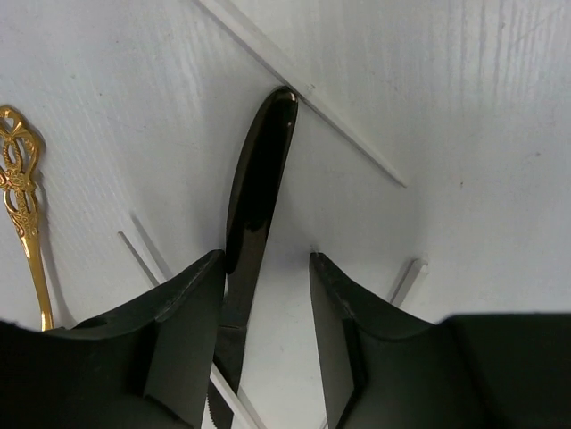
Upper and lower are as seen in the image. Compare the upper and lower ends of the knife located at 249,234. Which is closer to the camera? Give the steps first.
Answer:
Ends: lower 223,390; upper 274,84
Axis, upper to lower (right, down, forward): [-0.19, 0.84, 0.51]
Result: Upper.
